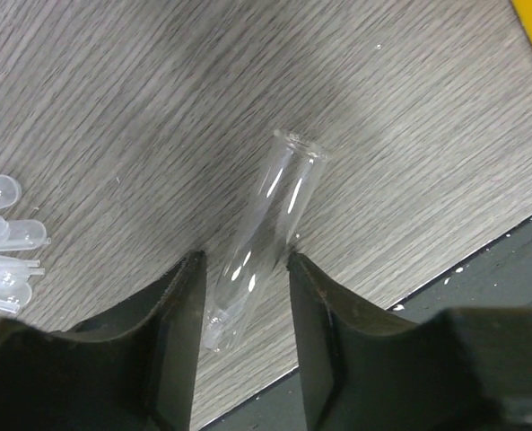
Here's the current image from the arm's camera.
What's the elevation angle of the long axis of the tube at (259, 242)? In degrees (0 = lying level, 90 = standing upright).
1°.
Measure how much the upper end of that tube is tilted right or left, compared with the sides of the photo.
26° right.
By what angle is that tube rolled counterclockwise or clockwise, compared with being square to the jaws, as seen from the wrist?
25° clockwise.
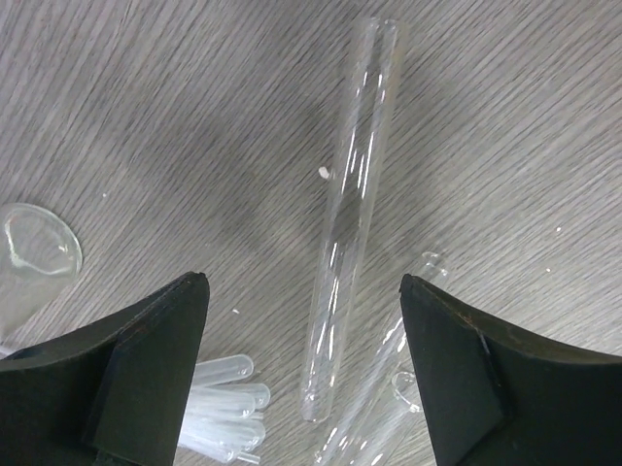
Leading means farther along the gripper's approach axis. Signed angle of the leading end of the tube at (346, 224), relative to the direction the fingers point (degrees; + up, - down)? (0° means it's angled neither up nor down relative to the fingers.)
65
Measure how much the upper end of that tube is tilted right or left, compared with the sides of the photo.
10° right.
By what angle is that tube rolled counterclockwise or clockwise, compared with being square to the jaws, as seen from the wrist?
7° clockwise.
